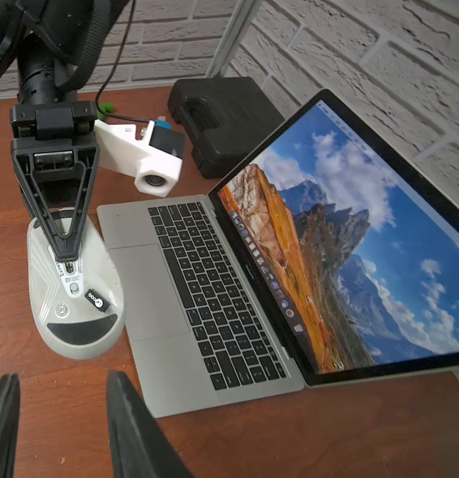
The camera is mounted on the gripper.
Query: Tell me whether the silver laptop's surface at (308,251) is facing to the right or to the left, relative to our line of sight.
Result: to the left
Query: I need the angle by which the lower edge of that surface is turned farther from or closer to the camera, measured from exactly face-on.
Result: closer to the camera by 1°
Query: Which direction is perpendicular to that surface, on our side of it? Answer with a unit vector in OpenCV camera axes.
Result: [-0.62, -0.03, -0.78]
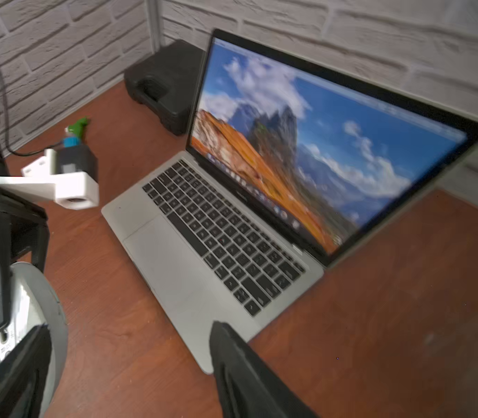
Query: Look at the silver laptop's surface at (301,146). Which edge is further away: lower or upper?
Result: the lower edge
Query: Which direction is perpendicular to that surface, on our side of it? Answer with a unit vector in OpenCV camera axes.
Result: [-0.64, 0.40, -0.66]
